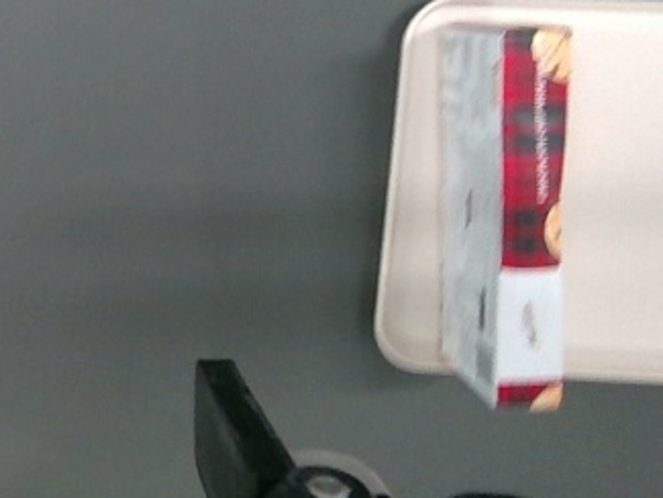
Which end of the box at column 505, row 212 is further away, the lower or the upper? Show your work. Ends: upper column 506, row 25; lower column 503, row 407
Axis, lower to upper (right, down, forward): [0.03, -0.98, -0.21]
Result: lower
